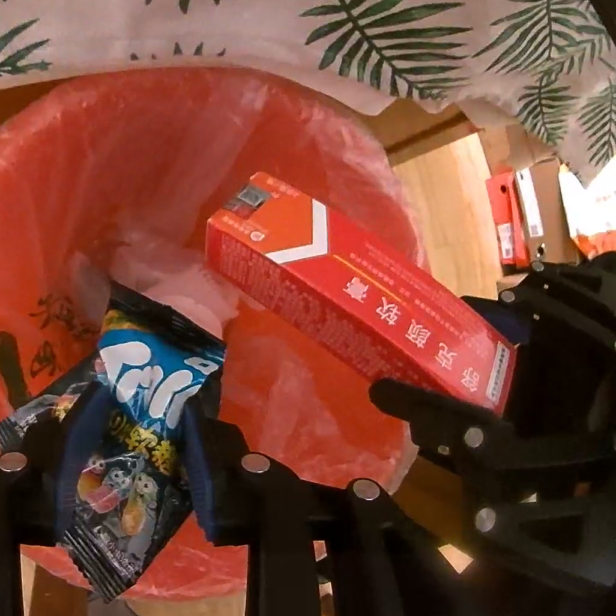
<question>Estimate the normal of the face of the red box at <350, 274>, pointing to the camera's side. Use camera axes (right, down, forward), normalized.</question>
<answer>[0.26, -0.50, -0.82]</answer>
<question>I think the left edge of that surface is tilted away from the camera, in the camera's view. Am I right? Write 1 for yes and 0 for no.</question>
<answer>0</answer>
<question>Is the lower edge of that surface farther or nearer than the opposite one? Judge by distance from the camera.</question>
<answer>Nearer</answer>
